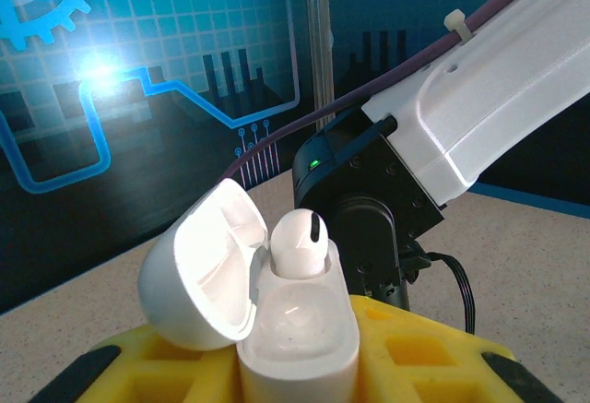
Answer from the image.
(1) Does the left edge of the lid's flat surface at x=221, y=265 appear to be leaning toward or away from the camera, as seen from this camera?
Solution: Toward the camera.
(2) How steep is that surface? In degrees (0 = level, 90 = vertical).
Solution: 66 degrees.
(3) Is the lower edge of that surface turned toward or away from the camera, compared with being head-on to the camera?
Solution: Toward the camera.
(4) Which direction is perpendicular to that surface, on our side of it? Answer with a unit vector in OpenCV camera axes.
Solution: (0.87, -0.48, -0.15)
